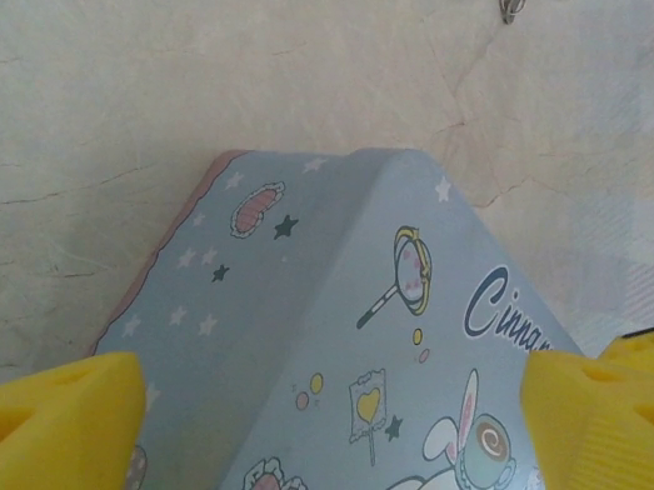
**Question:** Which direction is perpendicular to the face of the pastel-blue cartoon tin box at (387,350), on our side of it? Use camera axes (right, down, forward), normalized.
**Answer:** (0.62, 0.14, -0.77)

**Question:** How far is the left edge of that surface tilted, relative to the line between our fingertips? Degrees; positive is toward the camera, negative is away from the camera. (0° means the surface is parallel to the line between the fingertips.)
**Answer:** 38

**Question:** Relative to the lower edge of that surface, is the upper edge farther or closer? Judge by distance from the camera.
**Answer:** closer

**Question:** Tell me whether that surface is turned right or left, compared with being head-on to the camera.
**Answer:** right

